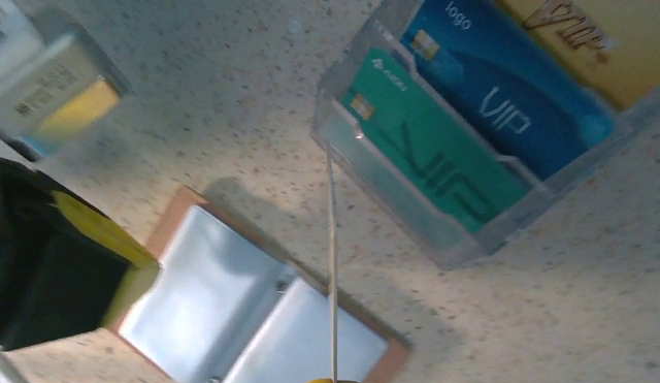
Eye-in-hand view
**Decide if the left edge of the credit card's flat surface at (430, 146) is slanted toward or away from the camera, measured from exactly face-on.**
Away.

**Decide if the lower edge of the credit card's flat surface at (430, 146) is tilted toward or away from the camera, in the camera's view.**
Away.

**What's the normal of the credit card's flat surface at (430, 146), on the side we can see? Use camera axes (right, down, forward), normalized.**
[-0.60, 0.46, -0.66]

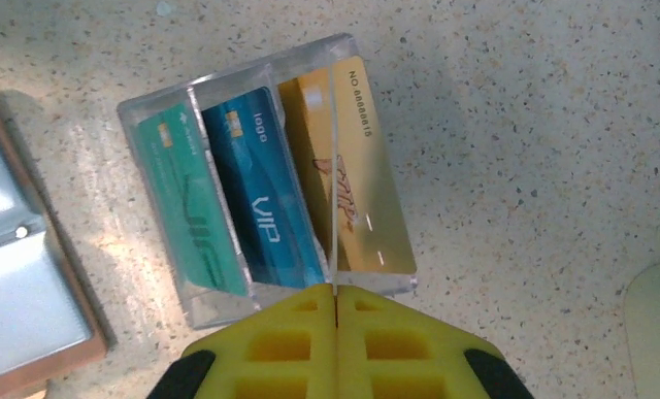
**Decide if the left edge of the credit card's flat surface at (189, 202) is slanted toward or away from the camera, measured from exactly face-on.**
Away.

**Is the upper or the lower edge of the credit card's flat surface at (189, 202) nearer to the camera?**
Upper.

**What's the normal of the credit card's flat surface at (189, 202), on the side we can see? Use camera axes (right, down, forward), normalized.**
[-0.64, 0.33, -0.69]

